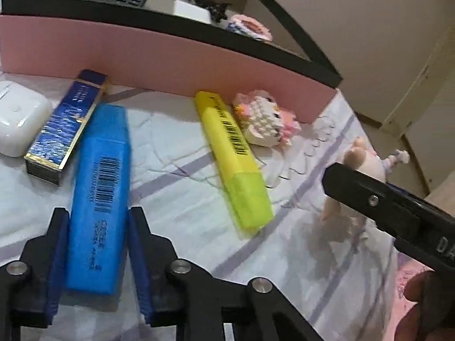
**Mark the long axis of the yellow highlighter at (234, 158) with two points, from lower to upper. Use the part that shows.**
(260, 228) and (202, 90)

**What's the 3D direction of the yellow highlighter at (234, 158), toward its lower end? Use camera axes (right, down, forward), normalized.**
x=0.35, y=0.84, z=-0.42

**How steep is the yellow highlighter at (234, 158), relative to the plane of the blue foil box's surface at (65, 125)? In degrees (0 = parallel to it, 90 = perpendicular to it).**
3°

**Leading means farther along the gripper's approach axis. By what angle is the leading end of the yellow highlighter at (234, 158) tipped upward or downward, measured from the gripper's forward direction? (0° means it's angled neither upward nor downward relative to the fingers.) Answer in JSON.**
{"direction": "up", "degrees": 37}

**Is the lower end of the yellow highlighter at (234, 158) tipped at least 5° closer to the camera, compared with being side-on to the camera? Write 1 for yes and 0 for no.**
1

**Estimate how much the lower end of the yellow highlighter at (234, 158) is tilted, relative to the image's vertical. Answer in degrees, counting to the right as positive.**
23

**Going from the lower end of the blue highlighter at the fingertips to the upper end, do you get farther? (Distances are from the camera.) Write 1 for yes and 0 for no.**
1

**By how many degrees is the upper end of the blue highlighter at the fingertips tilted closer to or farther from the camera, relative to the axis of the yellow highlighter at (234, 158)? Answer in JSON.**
{"direction": "closer", "degrees": 1}

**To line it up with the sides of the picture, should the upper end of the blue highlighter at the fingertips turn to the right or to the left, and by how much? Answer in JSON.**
{"turn": "left", "degrees": 6}

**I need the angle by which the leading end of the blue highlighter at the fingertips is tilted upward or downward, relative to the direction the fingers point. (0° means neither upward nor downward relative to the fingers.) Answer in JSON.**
{"direction": "up", "degrees": 39}

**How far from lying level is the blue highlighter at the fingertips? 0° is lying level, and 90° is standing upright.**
1°

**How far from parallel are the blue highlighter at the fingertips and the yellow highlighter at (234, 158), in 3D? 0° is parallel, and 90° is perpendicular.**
11°

